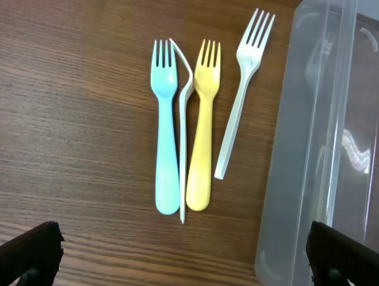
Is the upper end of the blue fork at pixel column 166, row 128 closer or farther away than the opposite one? Farther away.
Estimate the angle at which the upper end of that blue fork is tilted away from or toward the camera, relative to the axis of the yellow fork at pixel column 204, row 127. 2° toward.
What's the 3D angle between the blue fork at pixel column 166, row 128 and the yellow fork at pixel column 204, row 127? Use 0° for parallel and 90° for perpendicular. 8°.
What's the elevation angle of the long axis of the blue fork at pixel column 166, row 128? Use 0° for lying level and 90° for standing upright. 1°.
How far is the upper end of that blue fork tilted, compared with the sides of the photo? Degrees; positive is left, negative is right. 2
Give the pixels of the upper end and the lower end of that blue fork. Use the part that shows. column 162, row 40 and column 169, row 214
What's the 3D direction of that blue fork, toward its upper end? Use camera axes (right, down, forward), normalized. [-0.05, -0.99, 0.10]
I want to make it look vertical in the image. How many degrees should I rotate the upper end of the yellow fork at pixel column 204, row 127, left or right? Turn it 4° left.
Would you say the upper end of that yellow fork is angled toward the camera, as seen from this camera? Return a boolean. False
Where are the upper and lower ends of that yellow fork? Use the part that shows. column 211, row 40 and column 197, row 211
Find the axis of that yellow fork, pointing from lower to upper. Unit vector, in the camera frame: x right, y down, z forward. [0.08, -0.99, 0.14]
